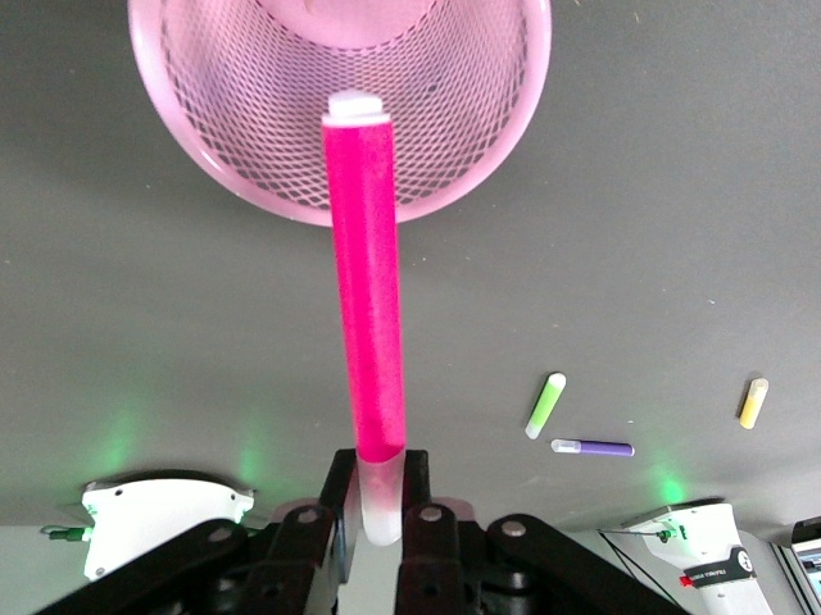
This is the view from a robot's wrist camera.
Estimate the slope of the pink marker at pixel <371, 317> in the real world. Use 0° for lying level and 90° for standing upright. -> 23°
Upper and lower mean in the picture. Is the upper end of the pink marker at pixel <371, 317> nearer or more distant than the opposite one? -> nearer
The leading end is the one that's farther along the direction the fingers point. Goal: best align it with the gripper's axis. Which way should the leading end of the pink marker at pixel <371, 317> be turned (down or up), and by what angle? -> turn it 64° up
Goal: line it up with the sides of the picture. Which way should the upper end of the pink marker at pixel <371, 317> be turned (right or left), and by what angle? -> turn it 4° right
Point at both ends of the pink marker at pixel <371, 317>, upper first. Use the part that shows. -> <355, 91> and <387, 544>
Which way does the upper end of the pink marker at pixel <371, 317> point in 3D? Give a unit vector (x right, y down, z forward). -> (-0.02, -0.86, -0.51)
